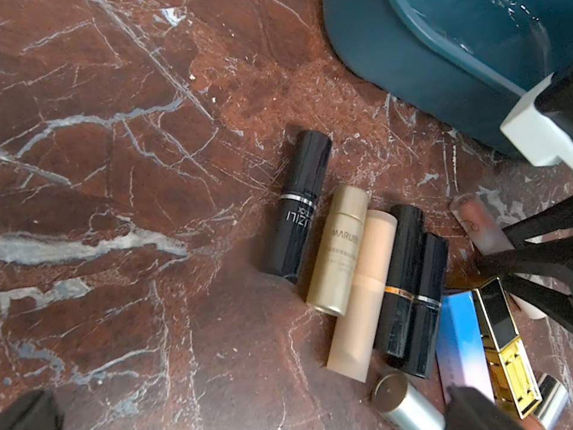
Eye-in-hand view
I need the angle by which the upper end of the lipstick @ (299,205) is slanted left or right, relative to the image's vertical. 14 deg right
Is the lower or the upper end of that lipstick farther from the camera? upper
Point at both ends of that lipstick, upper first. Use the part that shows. (317,131) and (280,278)
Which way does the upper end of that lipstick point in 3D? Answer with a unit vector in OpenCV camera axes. x=0.26, y=-0.92, z=0.31
